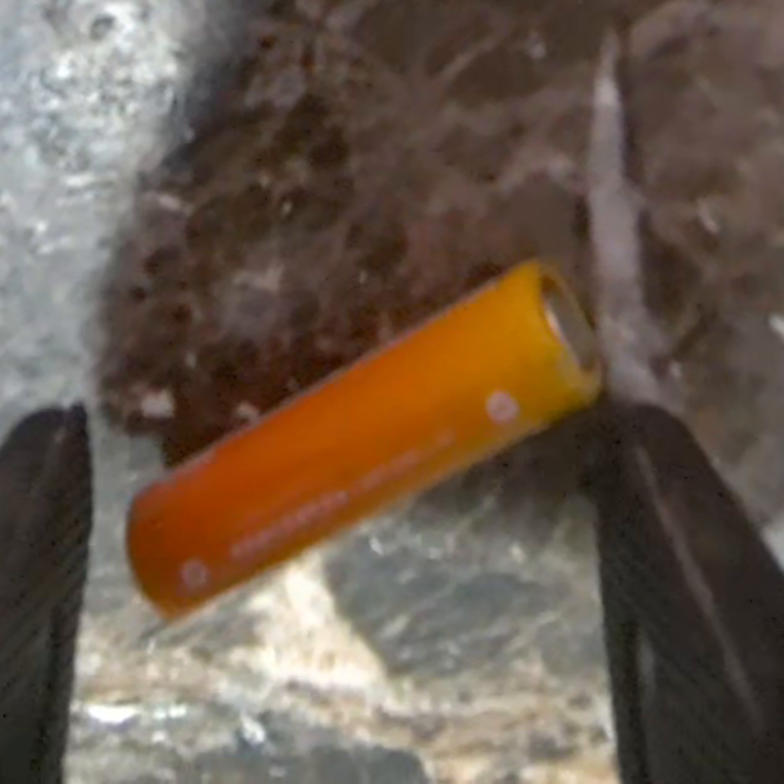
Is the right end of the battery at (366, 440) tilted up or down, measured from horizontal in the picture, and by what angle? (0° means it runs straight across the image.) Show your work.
Ends: right (583, 316); left (133, 573)
Result: Up by 30°
